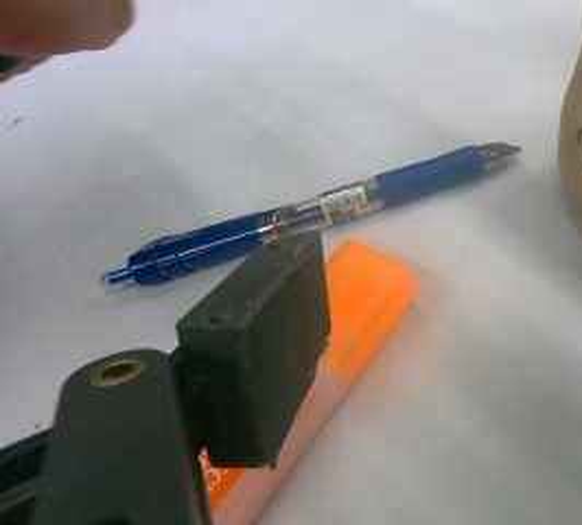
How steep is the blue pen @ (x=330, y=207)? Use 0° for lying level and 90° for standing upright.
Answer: 1 deg
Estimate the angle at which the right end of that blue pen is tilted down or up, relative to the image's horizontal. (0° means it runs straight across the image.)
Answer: up by 18 deg
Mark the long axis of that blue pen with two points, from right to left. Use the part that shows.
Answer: (x=519, y=147) and (x=104, y=279)
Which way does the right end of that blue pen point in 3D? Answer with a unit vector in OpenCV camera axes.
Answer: [0.92, -0.32, -0.22]
